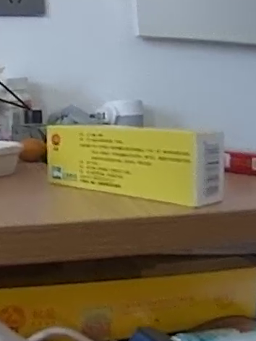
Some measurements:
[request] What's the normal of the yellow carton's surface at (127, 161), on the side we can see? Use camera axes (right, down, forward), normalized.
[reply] [-0.66, 0.09, -0.74]
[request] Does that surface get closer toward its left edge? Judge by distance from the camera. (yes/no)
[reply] No.
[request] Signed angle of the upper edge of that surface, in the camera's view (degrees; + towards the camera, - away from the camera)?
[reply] 6
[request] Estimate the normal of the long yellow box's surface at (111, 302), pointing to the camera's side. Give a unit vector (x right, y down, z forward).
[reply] [0.46, 0.09, -0.89]
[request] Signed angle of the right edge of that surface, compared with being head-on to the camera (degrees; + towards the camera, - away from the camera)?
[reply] -26
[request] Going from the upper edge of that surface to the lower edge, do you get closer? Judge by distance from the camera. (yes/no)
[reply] No.
